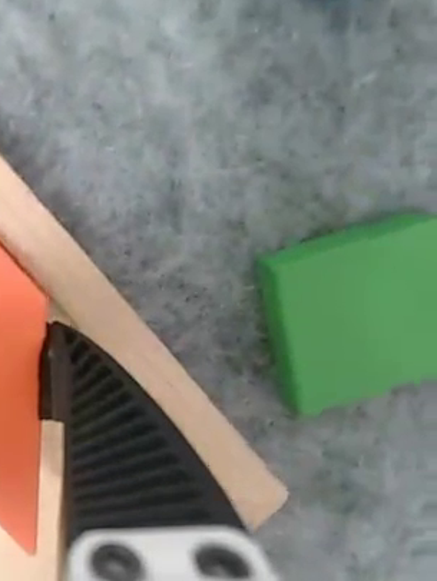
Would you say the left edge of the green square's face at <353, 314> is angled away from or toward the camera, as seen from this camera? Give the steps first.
Normal (right, down, forward): (0.40, 0.29, -0.87)
Result: Toward.

